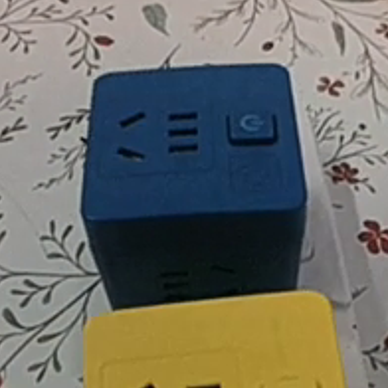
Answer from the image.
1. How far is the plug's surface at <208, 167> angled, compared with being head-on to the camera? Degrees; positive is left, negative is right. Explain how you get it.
Normal (right, down, forward): (-0.06, -0.62, -0.78)
Result: 3
